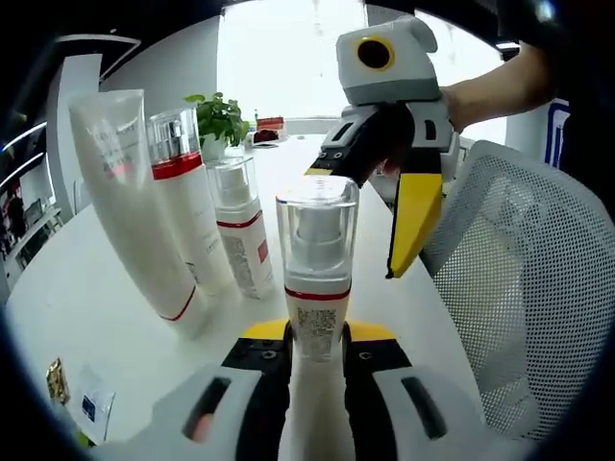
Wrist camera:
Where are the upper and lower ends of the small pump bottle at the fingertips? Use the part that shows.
317,175 and 318,360
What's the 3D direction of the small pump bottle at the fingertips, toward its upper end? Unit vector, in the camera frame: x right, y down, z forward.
(-0.03, -0.89, -0.45)
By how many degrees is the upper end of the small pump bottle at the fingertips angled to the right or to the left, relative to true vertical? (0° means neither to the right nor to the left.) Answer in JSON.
{"direction": "none", "degrees": 0}
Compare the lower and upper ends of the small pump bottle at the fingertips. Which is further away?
Lower
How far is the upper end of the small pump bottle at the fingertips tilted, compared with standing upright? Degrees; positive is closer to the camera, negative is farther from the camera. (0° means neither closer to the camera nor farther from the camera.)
-5
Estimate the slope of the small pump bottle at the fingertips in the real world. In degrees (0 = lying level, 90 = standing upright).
85 deg
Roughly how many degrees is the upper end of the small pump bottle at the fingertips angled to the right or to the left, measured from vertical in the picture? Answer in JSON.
{"direction": "none", "degrees": 0}
